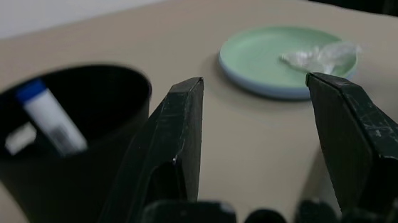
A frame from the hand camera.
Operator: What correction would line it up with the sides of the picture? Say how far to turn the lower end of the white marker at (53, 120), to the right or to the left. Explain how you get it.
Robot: Ends: lower (78, 154); upper (27, 84)
Result: Turn it 37° to the left
